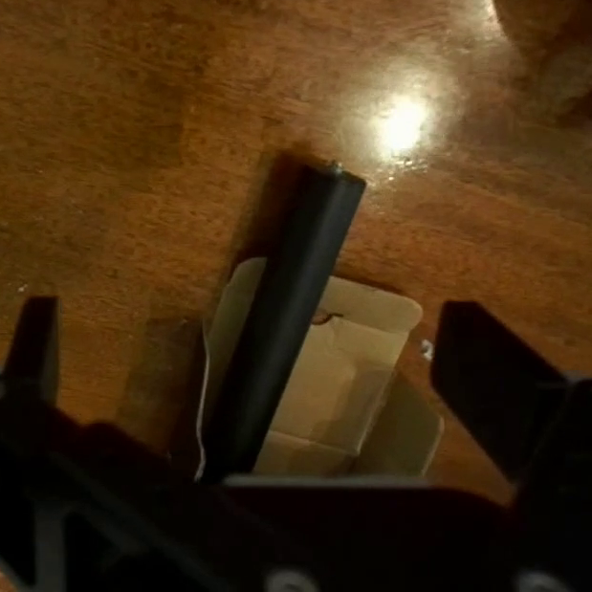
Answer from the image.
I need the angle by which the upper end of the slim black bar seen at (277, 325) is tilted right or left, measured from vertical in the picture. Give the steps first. Ends: upper (338, 166); lower (215, 486)
Result: 21 degrees right
